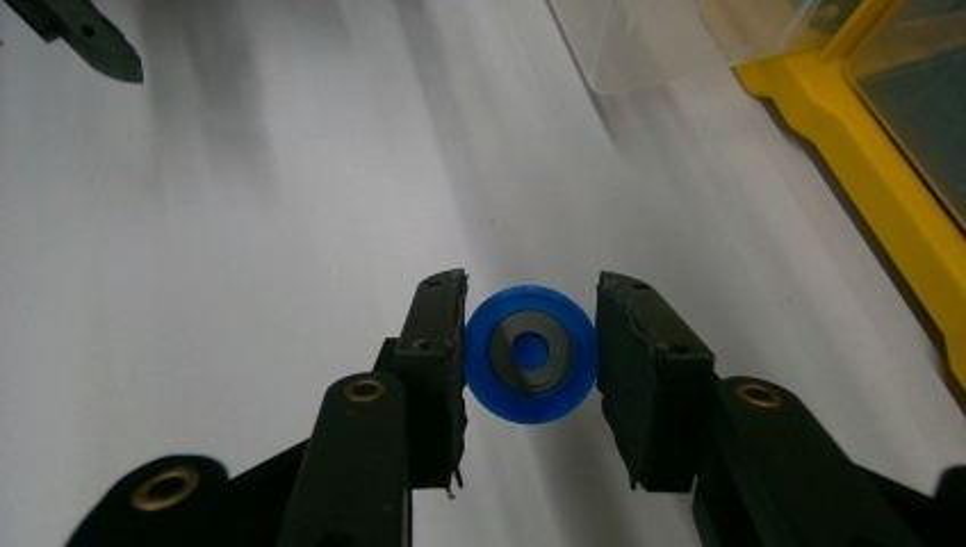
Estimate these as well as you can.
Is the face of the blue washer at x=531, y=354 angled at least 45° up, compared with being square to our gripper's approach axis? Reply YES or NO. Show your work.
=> Normal (right, down, forward): (0.01, -0.05, -1.00)
Fingers: (-0.01, -0.31, 0.95)
Result: NO
